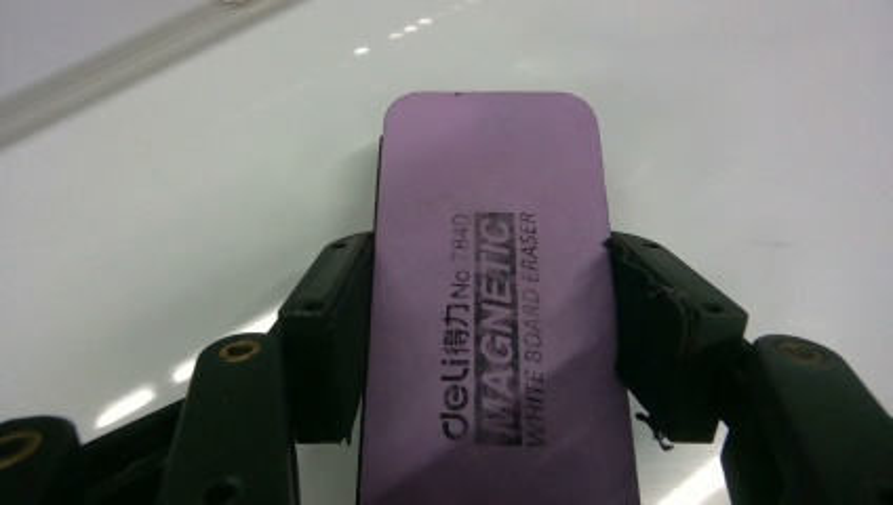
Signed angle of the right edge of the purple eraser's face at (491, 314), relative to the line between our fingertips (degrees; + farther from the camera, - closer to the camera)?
0
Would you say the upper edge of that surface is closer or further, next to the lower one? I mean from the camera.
further
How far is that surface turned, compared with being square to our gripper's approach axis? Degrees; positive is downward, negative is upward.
-37
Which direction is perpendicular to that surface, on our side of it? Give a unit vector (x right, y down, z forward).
[-0.01, -0.33, -0.94]
